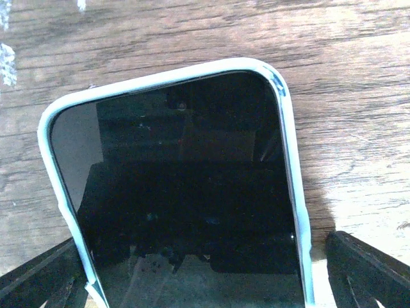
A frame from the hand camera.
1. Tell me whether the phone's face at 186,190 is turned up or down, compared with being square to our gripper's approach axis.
Up
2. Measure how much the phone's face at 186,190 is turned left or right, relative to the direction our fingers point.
0°
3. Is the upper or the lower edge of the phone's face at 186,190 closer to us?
The upper edge
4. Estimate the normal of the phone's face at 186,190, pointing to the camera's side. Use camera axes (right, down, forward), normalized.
x=-0.02, y=0.22, z=-0.98
